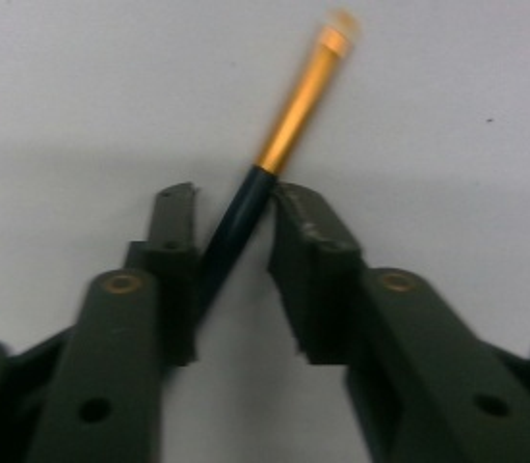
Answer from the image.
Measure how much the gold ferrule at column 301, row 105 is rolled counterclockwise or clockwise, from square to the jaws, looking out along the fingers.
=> Clockwise by 28°
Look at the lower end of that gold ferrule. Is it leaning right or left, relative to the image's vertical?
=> Left
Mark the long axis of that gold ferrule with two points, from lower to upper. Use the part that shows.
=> column 266, row 170 and column 340, row 31
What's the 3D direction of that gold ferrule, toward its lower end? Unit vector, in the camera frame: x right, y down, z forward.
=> (-0.47, 0.88, 0.04)
